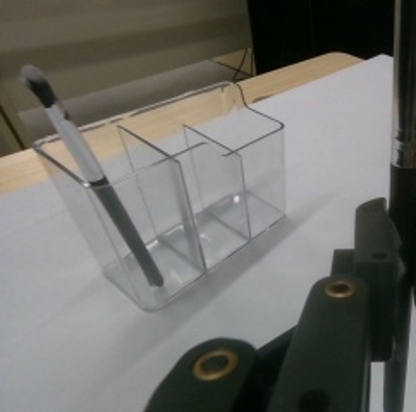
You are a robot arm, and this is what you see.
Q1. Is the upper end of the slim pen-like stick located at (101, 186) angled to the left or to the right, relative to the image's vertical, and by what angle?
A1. 31 deg left

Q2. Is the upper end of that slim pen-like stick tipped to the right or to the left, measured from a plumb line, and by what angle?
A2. 5 deg left

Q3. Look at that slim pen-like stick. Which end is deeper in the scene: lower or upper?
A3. lower

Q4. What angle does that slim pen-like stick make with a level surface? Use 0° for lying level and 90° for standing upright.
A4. 84 deg

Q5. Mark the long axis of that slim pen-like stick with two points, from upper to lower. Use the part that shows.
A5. (27, 65) and (160, 285)

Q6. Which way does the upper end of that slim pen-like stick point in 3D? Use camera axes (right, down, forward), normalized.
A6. [-0.22, -0.69, -0.69]

